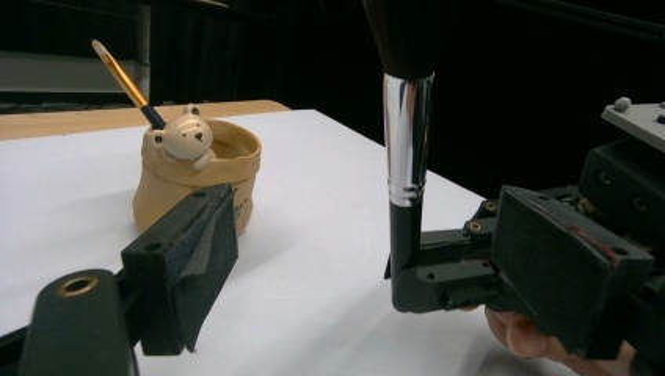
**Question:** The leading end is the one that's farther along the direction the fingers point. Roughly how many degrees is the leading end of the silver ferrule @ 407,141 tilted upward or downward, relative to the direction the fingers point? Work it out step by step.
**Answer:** Ends: lower 407,206; upper 406,73
Axis, upper to lower (right, down, forward): [0.14, 0.76, 0.63]
Fingers: [0.00, -0.30, 0.95]
Result: Down by 68°.

